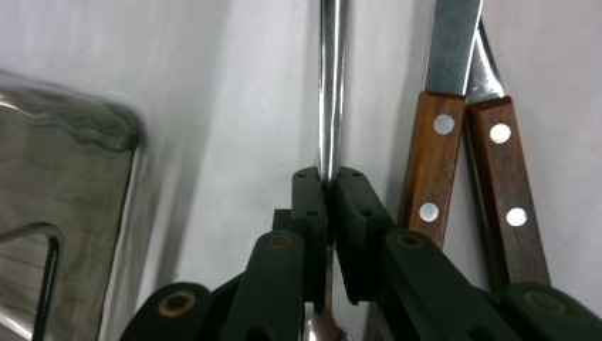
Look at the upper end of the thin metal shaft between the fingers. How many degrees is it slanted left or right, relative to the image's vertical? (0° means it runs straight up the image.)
2 degrees right.
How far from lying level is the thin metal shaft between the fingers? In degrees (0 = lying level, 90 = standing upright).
1 degree.
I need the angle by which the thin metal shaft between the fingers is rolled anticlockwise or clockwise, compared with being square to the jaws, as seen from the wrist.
1 degree clockwise.
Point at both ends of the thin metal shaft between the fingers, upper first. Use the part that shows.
column 335, row 0 and column 328, row 193
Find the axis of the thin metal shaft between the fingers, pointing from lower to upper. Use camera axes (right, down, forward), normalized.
x=0.02, y=-0.99, z=-0.14
